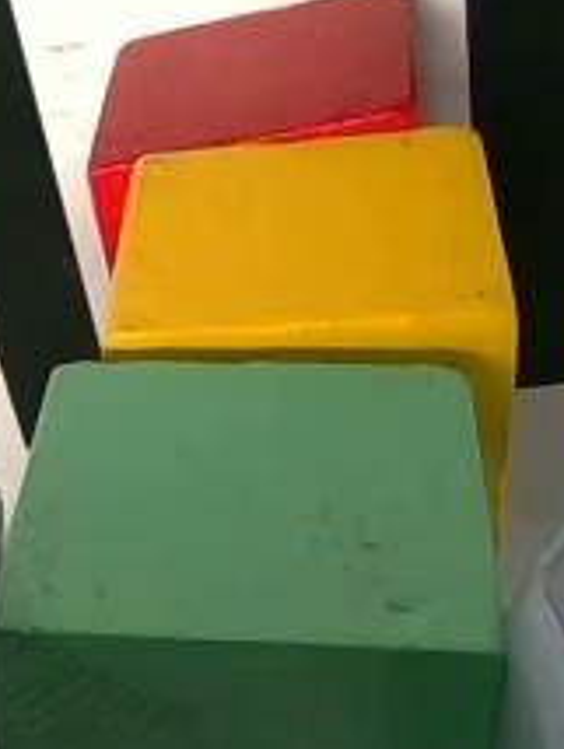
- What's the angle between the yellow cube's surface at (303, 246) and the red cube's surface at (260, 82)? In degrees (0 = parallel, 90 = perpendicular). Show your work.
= Normal (right, down, forward): x=-0.06, y=-0.80, z=-0.59
Other normal: x=-0.13, y=-0.81, z=-0.57
Result: 5°.
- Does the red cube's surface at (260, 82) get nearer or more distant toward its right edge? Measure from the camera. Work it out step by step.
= Normal (right, down, forward): x=-0.13, y=-0.81, z=-0.57
Result: Nearer.
